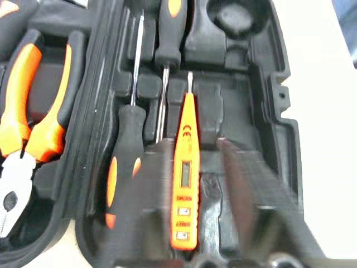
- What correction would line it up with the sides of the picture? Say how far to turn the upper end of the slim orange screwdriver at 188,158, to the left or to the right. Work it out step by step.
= Ends: upper 190,72; lower 185,250
Result: turn it 2° left
